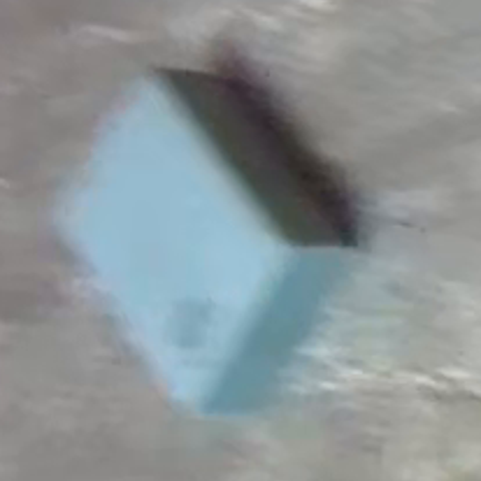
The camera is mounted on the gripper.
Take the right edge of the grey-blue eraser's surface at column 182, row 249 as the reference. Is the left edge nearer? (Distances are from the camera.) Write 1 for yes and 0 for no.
0
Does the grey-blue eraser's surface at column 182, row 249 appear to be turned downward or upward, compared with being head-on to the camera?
up
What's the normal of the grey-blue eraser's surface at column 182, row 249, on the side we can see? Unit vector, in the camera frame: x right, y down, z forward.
(-0.86, -0.09, -0.51)
